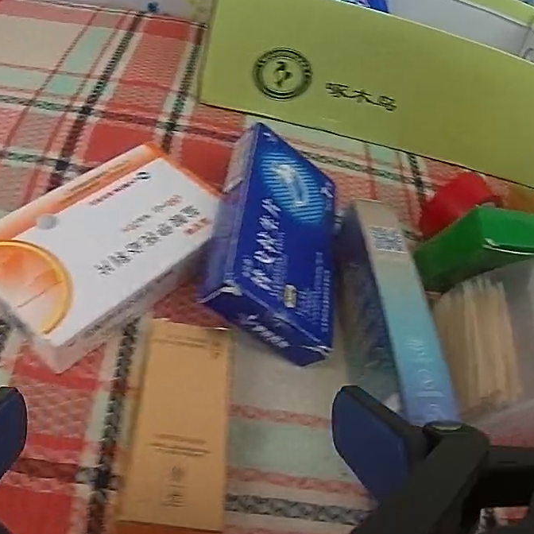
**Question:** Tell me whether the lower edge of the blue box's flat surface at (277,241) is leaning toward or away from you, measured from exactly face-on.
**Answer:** Toward me

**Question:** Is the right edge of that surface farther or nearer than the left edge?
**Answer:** Farther

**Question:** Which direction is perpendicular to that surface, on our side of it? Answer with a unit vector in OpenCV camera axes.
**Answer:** [0.66, -0.47, -0.59]

